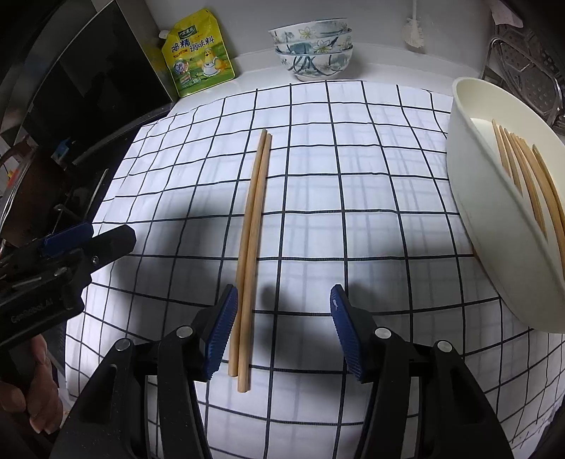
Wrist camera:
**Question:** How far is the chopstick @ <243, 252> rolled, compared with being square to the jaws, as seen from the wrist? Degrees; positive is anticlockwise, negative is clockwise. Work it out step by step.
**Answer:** Ends: upper <263, 128>; lower <233, 376>
Axis, lower to upper (right, down, forward): (0.05, -0.88, 0.47)
Fingers: (0.00, -0.21, 0.98)
Result: -3

